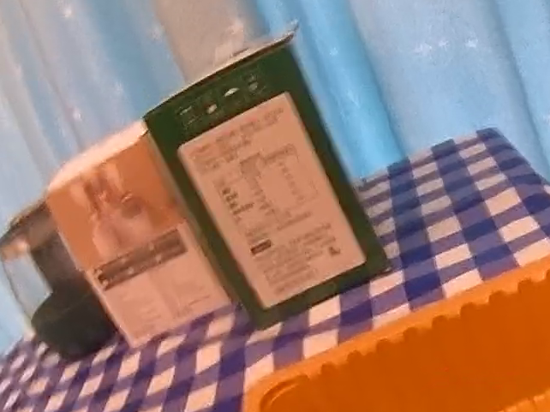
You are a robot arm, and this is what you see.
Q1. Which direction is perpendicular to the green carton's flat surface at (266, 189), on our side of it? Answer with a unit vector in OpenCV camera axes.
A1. [-0.05, 0.33, -0.94]

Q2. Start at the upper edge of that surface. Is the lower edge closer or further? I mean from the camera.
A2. Further

